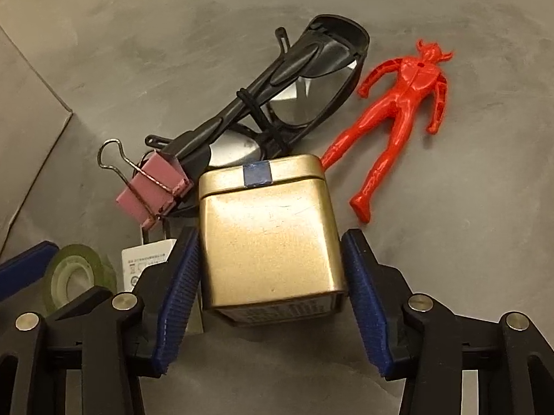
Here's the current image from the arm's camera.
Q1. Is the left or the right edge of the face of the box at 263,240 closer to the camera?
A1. right

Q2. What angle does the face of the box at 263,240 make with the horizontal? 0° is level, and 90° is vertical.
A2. 2 deg

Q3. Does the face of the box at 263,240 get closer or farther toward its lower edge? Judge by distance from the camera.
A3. closer

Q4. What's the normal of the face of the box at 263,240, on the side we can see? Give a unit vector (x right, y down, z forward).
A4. x=-0.16, y=-0.40, z=-0.90

